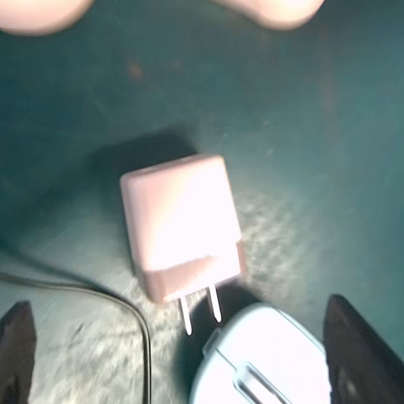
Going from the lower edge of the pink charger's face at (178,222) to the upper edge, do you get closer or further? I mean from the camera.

closer

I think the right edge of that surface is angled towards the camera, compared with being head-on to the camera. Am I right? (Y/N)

N

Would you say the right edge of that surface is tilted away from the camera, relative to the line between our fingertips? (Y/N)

Y

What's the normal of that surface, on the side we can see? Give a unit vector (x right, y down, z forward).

(0.28, 0.18, -0.94)

